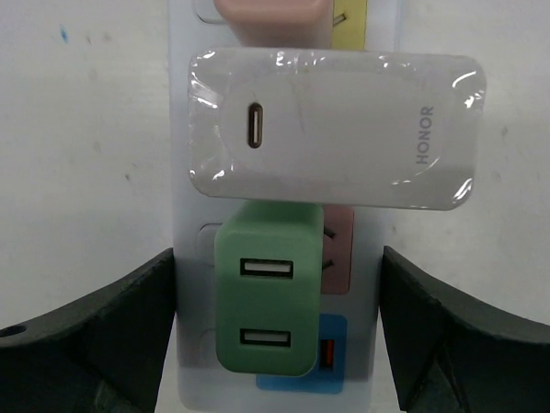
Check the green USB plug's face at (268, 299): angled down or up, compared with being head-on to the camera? down
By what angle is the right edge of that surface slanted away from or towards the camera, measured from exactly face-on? 8° towards
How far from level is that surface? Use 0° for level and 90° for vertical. 1°
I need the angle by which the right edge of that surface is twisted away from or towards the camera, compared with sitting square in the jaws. 3° towards
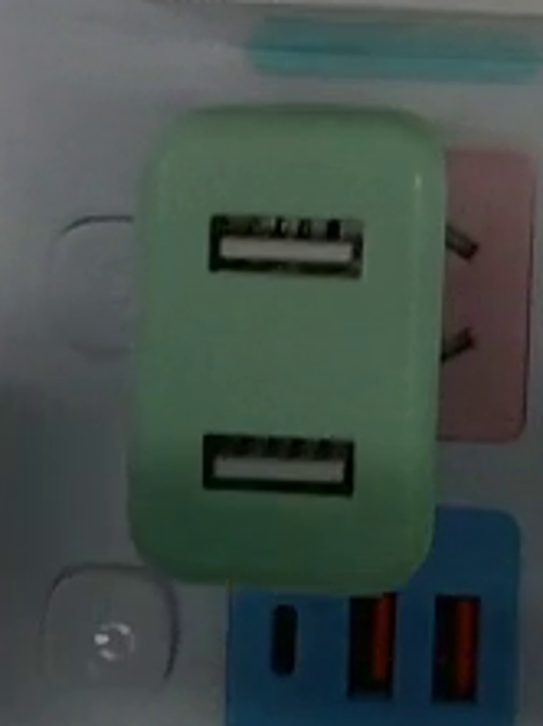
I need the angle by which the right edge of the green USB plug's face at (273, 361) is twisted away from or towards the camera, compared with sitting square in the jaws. 4° towards
